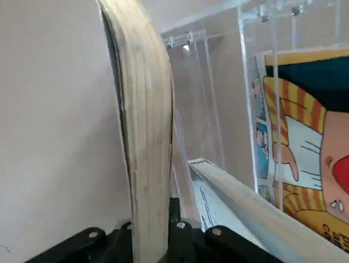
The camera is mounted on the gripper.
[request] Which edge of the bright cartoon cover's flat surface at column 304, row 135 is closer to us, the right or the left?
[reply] The right edge.
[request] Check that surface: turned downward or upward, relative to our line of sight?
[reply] Downward.
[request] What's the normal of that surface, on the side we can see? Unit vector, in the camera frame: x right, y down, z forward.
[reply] [-0.92, 0.29, -0.25]
